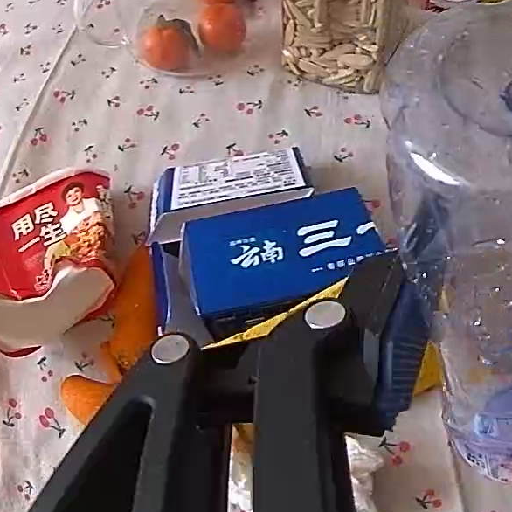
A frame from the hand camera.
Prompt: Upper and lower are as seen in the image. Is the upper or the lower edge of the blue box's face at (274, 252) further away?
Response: the upper edge

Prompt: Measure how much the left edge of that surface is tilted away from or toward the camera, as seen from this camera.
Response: 7 degrees away from the camera

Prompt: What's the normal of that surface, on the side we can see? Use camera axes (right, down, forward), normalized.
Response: [-0.13, -0.47, -0.87]

